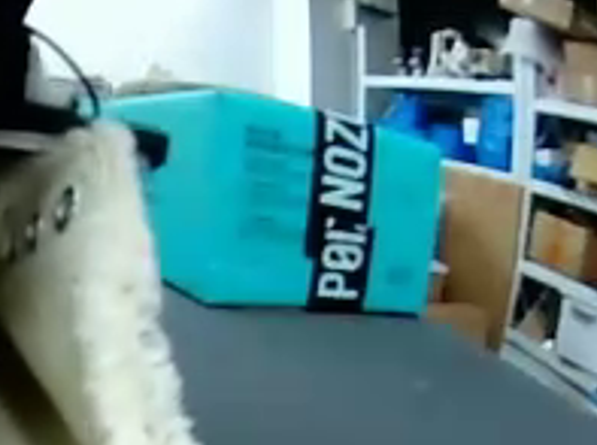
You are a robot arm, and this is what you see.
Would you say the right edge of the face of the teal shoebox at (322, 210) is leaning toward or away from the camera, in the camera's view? away
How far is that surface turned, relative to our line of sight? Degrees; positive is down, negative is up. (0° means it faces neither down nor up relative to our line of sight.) 10
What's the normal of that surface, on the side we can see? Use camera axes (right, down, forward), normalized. [0.59, 0.15, -0.79]
